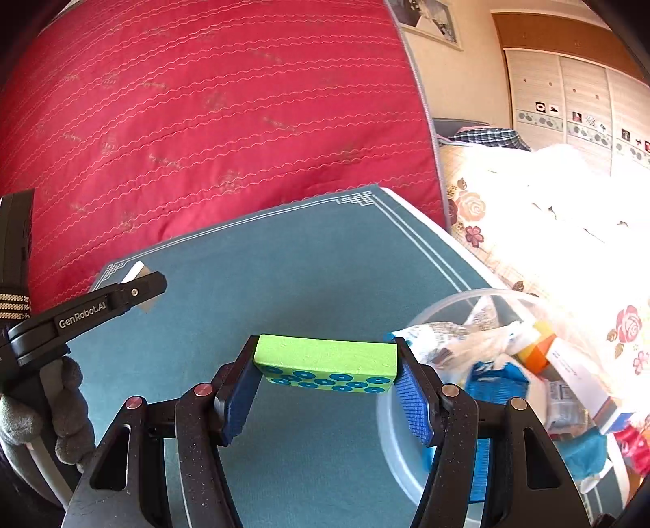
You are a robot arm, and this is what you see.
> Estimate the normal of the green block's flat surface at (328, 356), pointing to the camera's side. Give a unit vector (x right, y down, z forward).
x=-0.09, y=-0.65, z=-0.76
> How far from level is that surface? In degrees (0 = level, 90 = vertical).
14°
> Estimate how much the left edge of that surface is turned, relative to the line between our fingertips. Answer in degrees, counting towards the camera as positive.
-6
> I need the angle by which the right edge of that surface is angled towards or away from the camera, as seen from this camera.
5° towards
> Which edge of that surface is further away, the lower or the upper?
Upper
